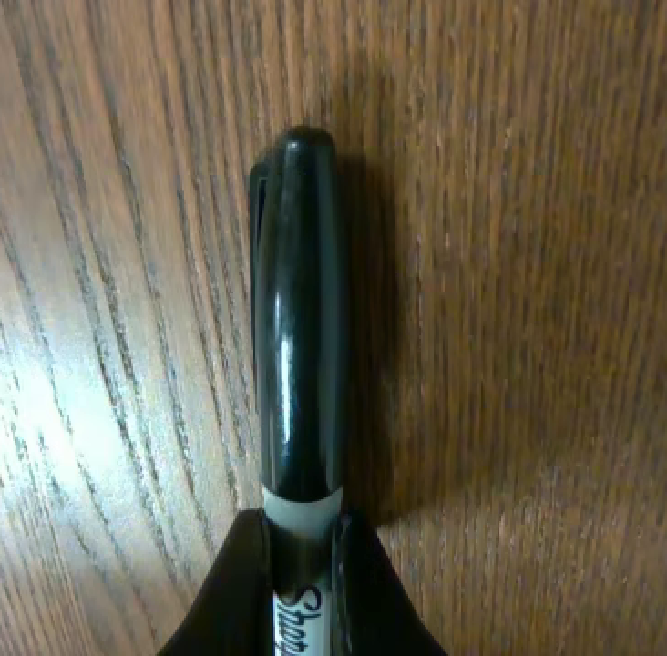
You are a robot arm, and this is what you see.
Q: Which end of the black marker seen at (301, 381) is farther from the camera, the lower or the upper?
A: the lower end
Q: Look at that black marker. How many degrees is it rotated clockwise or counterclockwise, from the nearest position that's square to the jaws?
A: counterclockwise by 1°
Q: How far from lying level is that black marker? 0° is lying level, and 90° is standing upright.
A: 8°
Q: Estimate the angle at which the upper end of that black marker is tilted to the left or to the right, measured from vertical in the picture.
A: 0°
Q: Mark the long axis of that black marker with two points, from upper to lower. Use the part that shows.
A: (299, 128) and (303, 653)
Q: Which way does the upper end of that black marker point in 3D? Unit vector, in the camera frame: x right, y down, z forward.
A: x=0.01, y=-0.96, z=-0.27
